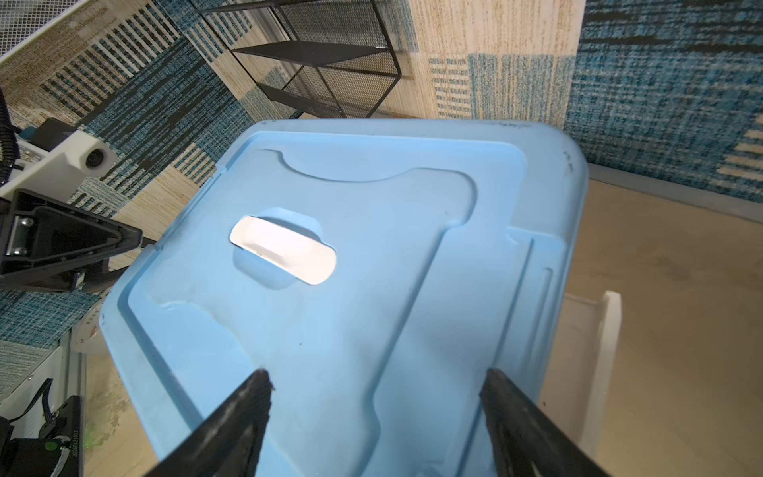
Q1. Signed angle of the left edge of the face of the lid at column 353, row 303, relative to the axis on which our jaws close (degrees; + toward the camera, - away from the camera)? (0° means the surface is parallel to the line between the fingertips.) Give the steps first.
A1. Normal (right, down, forward): [-0.38, -0.52, -0.77]
Line between the fingertips: [1.00, 0.00, 0.03]
Result: -23

